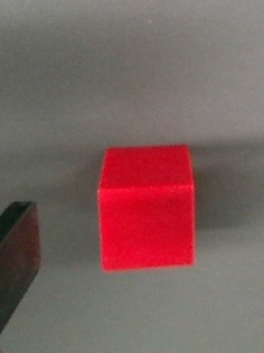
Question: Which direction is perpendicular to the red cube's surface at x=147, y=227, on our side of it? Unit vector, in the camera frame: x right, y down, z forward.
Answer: [0.00, 0.41, -0.91]

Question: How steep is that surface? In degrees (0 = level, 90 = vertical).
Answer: 2°

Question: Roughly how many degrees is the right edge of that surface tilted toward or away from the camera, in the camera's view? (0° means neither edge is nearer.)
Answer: away by 2°

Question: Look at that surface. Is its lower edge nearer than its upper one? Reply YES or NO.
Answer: NO

